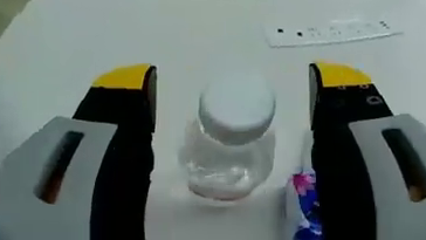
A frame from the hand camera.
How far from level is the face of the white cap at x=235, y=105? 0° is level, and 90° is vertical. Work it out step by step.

Normal (right, down, forward): [0.04, -0.37, -0.93]
Up: [0.05, -0.47, -0.88]
Result: 6 degrees

